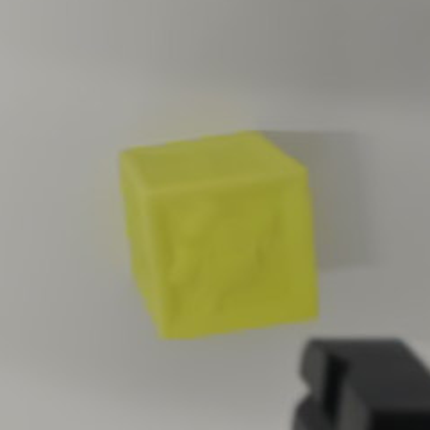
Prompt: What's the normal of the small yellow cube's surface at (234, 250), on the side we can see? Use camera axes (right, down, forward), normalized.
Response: [0.31, 0.37, -0.88]

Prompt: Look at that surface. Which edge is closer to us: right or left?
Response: Left.

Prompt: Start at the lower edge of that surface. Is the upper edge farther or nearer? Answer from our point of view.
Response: Nearer.

